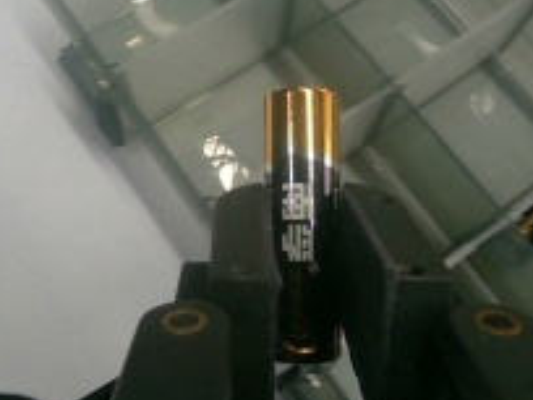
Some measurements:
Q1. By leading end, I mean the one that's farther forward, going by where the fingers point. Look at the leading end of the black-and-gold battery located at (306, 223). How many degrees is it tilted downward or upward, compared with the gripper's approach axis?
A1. upward by 68°

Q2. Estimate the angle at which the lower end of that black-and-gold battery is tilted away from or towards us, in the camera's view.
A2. towards us by 3°

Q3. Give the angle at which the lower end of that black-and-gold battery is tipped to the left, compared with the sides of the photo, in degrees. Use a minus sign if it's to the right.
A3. -1

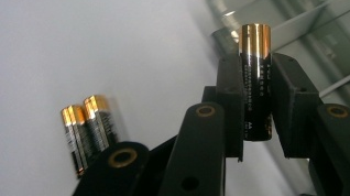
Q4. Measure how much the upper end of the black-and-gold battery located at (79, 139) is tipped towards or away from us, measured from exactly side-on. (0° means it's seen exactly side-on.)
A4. away from us by 16°

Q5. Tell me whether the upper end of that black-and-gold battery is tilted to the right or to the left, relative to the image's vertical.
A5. to the left

